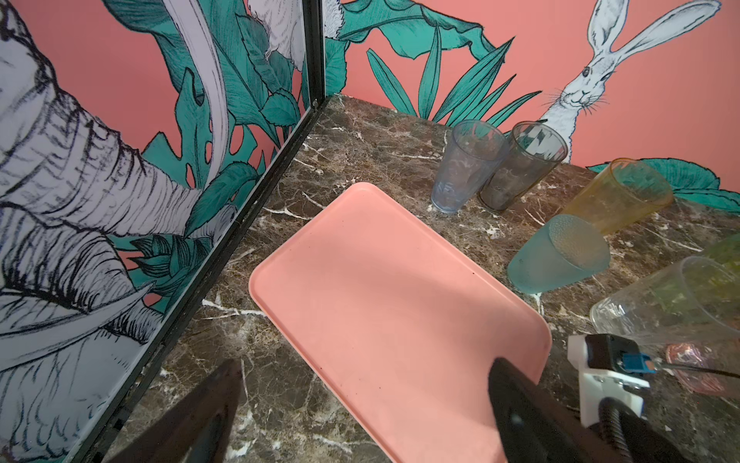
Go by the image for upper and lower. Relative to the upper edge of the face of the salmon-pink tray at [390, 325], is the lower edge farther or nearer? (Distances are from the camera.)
Nearer.
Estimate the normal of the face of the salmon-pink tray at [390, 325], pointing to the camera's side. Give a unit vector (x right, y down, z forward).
x=0.12, y=-0.51, z=-0.85
